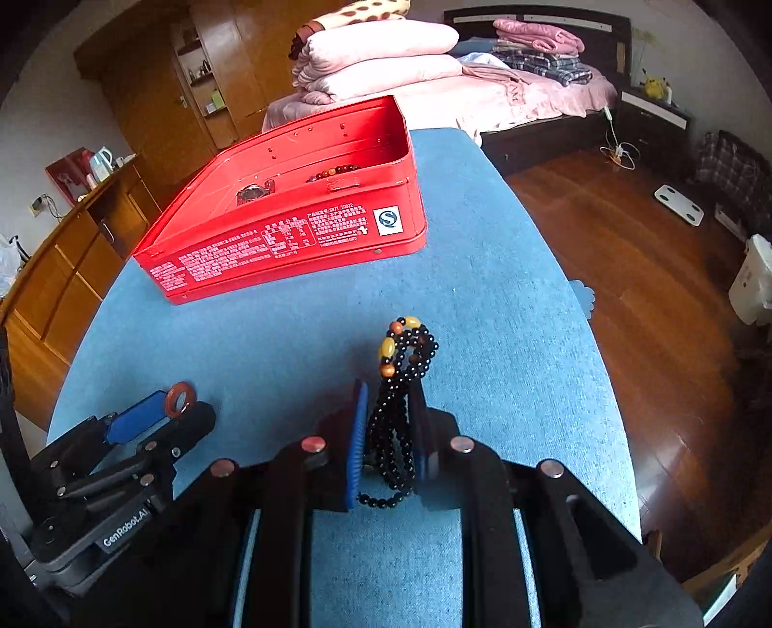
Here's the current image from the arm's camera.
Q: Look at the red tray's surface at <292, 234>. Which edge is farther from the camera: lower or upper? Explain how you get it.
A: Normal (right, down, forward): (0.02, 0.78, -0.63)
Result: lower
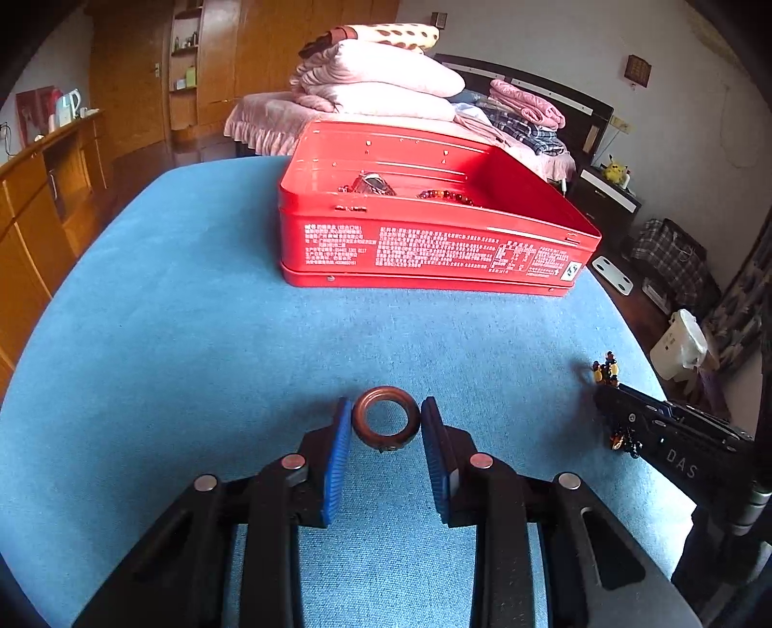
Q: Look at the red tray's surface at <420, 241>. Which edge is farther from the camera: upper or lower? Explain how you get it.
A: Normal (right, down, forward): (0.13, 0.73, -0.67)
Result: lower
